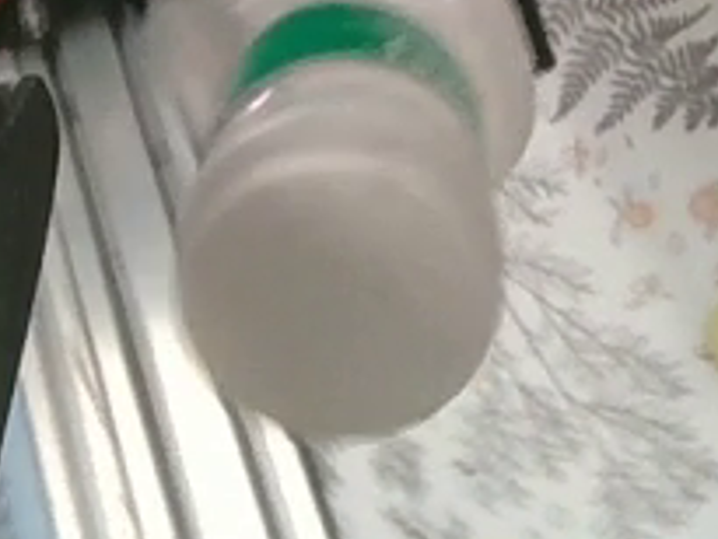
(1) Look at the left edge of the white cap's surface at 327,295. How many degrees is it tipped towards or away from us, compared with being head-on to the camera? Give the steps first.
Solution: Normal (right, down, forward): [-0.07, 0.45, -0.89]
Result: 6 degrees away.
